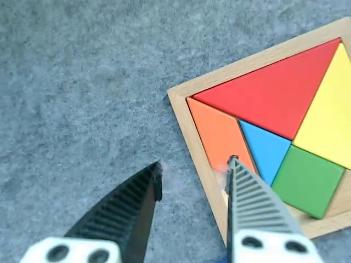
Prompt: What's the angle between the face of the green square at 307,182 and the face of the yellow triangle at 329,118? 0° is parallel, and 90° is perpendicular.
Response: 2°

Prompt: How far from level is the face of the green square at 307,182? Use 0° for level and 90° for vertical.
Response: 1°

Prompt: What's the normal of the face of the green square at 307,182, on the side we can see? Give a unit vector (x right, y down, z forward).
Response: [-0.11, 0.01, -0.99]

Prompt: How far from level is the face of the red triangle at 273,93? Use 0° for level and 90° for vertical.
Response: 2°

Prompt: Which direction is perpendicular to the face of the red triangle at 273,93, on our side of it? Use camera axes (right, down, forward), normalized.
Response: [-0.14, 0.02, -0.99]

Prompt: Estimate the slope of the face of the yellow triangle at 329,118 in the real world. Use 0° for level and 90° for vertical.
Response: 2°

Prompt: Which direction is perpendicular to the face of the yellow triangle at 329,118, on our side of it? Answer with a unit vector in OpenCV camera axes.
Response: [-0.14, 0.02, -0.99]

